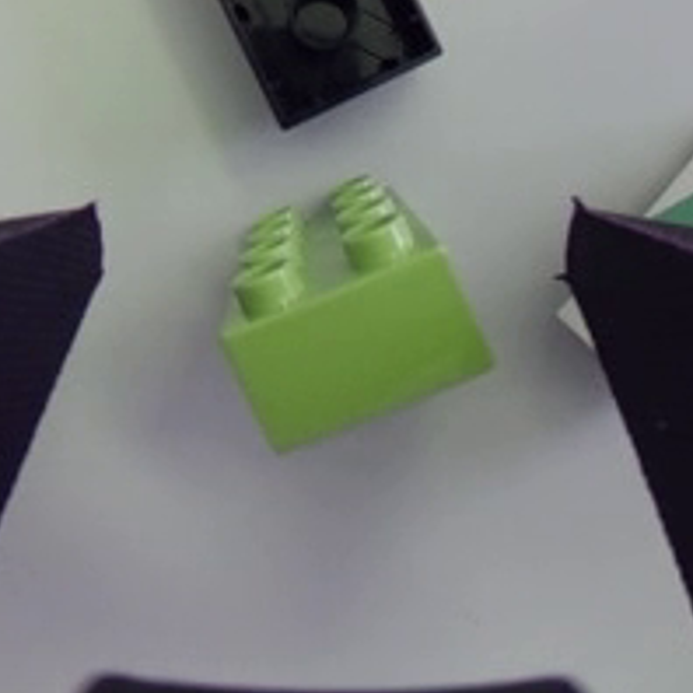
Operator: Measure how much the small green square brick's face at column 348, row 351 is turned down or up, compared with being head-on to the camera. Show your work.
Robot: Normal (right, down, forward): [0.05, 0.32, -0.95]
Result: Down by 19°
